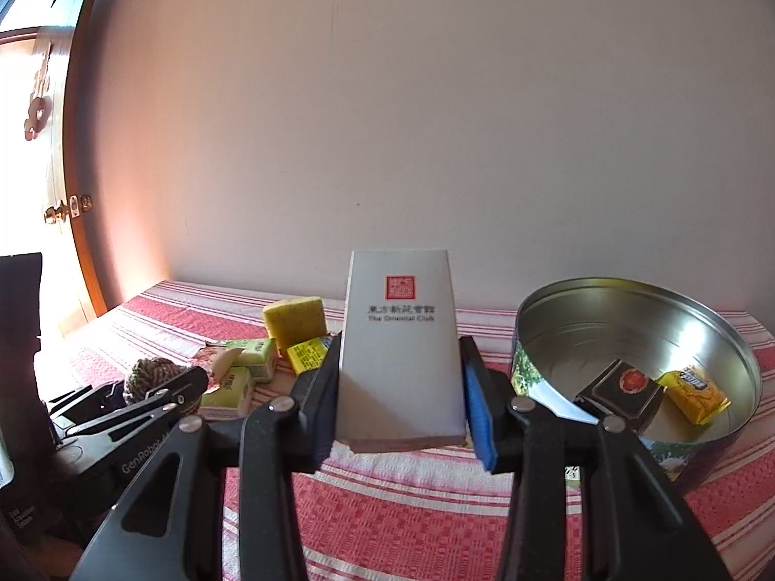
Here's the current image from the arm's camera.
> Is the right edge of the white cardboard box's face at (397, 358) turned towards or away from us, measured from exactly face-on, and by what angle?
0°
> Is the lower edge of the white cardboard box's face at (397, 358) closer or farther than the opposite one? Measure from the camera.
closer
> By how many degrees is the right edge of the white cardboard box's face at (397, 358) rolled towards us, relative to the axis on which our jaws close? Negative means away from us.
0
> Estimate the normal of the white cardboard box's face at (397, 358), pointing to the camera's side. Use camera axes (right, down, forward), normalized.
[-0.03, -0.51, -0.86]
